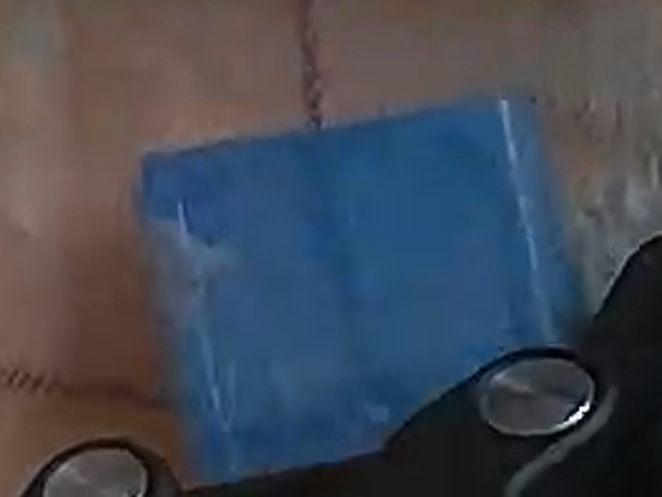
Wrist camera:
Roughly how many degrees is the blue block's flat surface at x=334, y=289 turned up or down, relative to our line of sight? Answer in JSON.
{"direction": "up", "degrees": 7}
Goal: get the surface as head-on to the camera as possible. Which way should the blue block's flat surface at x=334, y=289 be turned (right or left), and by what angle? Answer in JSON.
{"turn": "right", "degrees": 18}
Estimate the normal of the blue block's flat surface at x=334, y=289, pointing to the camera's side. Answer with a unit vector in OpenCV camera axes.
x=-0.31, y=-0.15, z=-0.94
